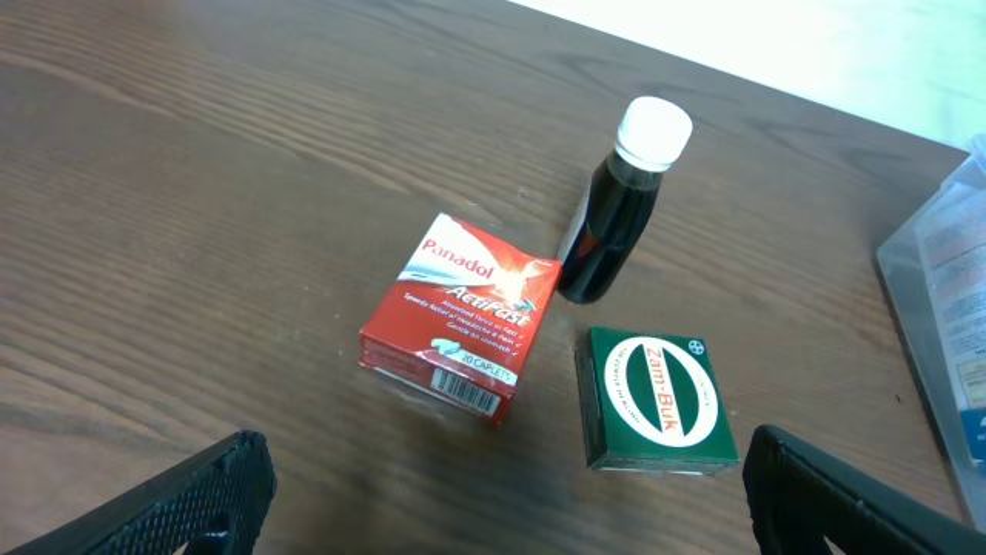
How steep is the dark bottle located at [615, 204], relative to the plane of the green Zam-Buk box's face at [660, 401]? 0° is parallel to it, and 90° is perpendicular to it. 80°
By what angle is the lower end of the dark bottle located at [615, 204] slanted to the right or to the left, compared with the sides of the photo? left by 25°
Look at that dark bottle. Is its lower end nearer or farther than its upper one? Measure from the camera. farther
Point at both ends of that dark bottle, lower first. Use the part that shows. [571, 300] and [663, 99]
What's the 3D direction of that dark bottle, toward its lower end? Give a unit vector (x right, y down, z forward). (-0.23, 0.74, 0.64)
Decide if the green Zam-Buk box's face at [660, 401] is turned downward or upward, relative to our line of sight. up
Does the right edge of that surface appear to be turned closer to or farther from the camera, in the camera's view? farther
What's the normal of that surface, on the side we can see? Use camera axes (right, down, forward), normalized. (0.19, -0.62, -0.76)
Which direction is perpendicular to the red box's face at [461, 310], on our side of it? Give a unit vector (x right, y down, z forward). (0.20, -0.62, -0.76)
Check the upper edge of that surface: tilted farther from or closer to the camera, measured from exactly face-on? farther
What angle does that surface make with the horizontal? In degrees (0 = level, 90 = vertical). 0°
